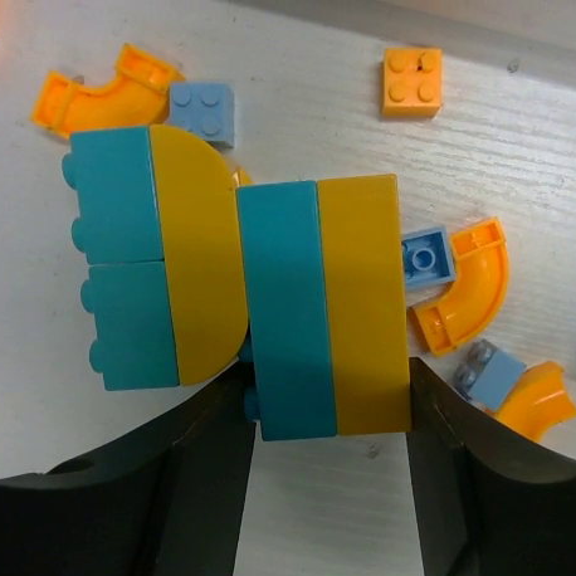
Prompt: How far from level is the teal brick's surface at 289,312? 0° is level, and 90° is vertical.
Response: 0°

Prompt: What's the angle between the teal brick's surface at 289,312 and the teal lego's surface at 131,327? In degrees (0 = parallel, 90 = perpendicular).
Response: 1°

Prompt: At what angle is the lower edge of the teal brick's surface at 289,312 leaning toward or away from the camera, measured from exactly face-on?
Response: 8° away from the camera

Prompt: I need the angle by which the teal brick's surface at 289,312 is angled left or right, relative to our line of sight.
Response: 7° left

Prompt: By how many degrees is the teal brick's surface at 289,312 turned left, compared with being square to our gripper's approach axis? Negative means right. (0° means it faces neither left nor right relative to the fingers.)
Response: 0

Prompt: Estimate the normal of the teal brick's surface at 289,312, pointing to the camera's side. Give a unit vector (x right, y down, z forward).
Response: (-0.12, 0.10, -0.99)

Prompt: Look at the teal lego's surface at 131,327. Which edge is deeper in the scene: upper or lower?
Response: The lower edge

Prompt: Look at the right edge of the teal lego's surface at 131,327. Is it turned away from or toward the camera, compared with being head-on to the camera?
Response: Toward the camera

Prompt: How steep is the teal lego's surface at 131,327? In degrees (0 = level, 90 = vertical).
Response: 1°

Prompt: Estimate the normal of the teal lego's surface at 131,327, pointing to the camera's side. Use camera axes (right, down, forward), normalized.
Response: (-0.15, 0.10, -0.98)

